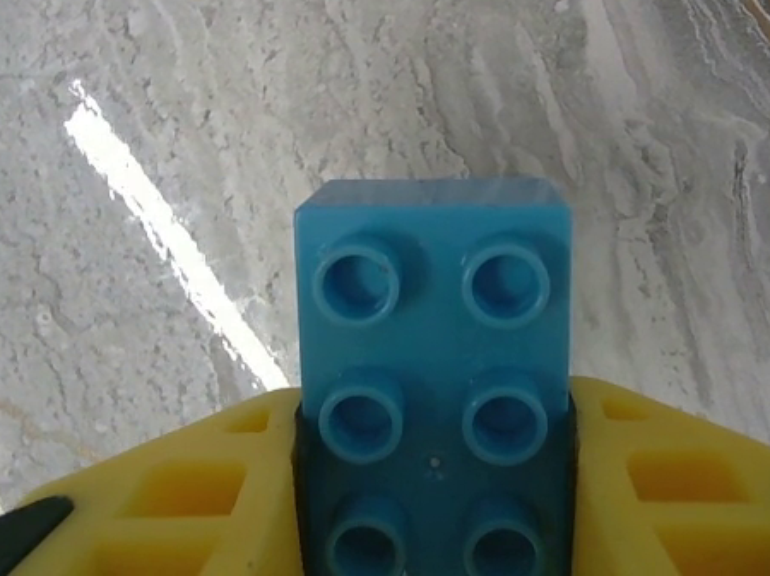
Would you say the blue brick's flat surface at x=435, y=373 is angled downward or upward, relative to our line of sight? Downward.
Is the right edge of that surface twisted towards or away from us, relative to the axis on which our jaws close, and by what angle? Towards us by 2 degrees.
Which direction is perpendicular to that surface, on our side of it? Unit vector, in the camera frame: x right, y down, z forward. x=-0.09, y=0.26, z=-0.96
